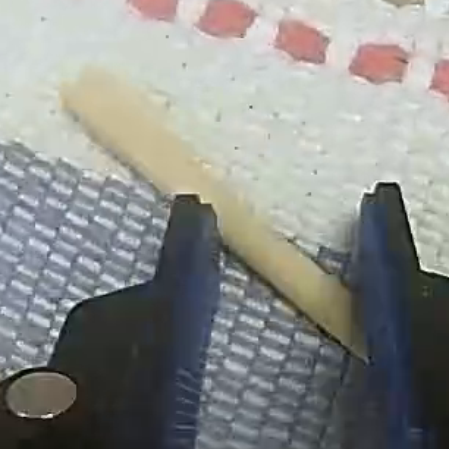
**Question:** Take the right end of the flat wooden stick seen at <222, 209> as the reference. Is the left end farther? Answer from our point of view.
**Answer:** yes

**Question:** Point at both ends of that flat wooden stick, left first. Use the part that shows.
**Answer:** <75, 70> and <373, 344>

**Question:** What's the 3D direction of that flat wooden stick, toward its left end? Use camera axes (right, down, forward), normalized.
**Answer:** [-0.70, -0.66, 0.27]

